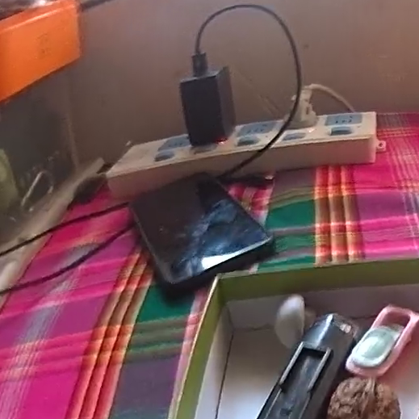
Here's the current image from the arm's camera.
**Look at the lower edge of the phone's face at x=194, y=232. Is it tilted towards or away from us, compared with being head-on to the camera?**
Towards us

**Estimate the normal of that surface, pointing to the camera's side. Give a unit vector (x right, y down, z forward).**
(-0.24, -0.87, -0.42)

